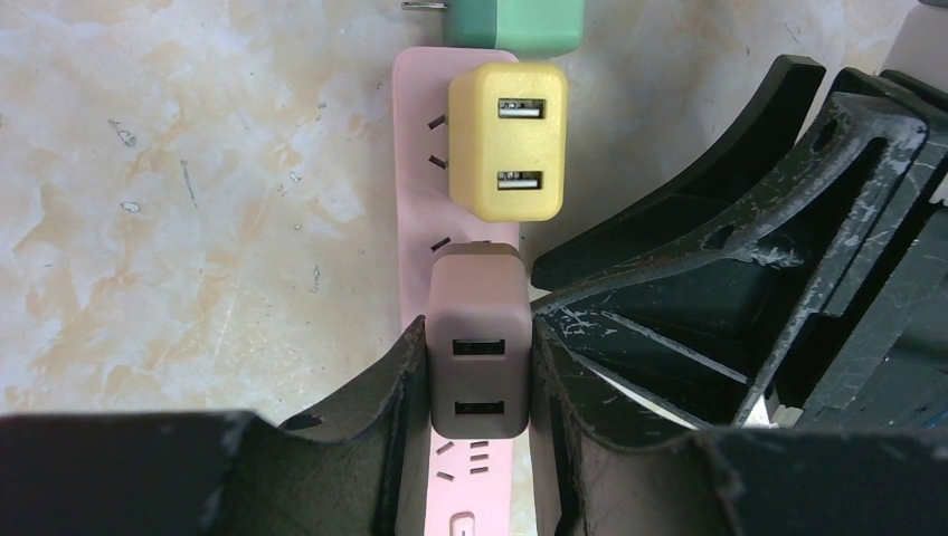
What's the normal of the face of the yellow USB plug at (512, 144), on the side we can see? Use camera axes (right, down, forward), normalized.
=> (0.21, 0.26, -0.94)
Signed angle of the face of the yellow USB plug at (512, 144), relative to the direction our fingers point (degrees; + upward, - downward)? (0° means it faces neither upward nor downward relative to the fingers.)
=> 34
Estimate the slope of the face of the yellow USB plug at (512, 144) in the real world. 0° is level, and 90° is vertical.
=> 1 degree
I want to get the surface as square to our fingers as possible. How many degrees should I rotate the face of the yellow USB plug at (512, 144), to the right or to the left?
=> Turn it left by 15 degrees
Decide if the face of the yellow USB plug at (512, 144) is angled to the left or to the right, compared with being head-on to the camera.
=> Right
